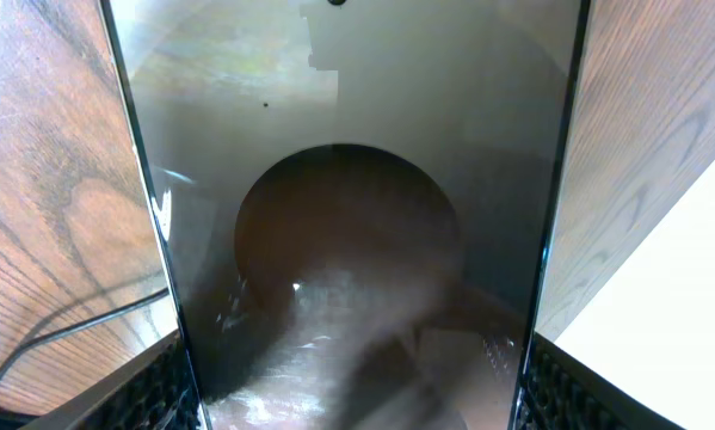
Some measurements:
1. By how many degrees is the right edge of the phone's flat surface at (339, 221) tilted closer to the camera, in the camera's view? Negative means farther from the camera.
6
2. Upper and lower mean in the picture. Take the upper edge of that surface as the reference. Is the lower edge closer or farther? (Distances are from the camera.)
Farther.
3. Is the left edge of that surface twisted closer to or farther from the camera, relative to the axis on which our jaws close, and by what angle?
2 deg farther from the camera.
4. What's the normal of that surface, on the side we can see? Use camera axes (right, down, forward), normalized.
[-0.06, 0.32, -0.95]
